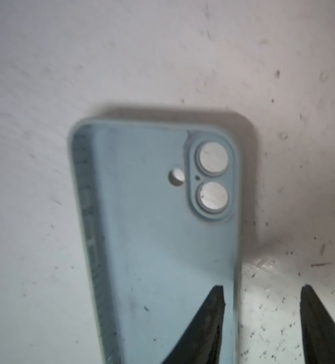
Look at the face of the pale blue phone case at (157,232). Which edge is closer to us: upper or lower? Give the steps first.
Normal (right, down, forward): [-0.40, 0.26, -0.88]
Result: The upper edge
